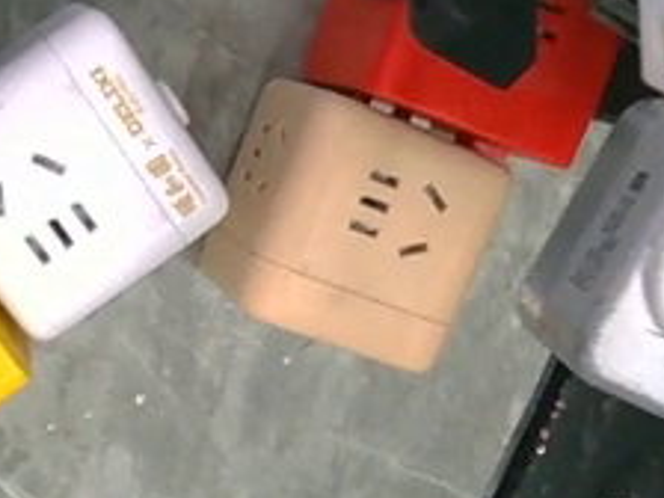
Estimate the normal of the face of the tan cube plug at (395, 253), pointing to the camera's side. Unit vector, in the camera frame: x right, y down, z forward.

[0.29, 0.21, -0.93]

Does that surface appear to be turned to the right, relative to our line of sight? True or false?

True.

